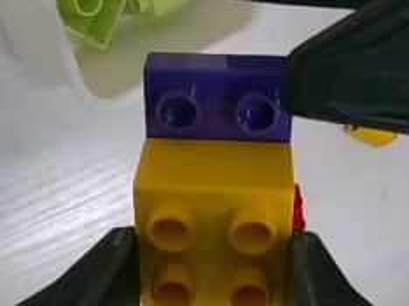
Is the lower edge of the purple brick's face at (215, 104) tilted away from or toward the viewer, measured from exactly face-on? away
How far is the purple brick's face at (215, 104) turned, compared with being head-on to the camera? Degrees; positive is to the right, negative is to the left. -4
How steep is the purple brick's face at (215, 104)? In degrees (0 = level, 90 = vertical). 45 degrees
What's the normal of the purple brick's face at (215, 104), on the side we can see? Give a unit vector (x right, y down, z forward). (-0.09, 0.35, -0.93)
